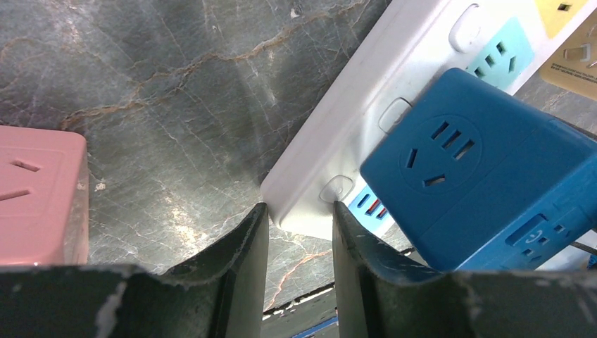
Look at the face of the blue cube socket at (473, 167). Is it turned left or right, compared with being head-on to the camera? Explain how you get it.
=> Normal (right, down, forward): [-0.74, -0.27, -0.61]
Result: left
